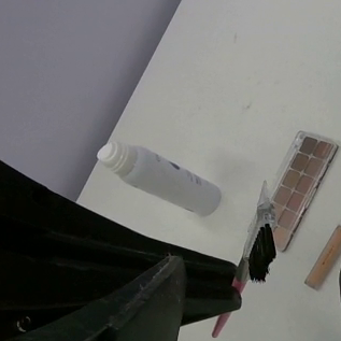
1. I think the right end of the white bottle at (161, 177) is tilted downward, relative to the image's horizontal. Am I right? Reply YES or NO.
YES
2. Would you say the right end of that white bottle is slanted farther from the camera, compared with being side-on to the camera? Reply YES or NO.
YES
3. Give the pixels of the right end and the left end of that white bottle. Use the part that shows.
(218, 204) and (100, 148)
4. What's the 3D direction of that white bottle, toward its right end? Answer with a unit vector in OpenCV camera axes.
(0.74, 0.37, 0.57)
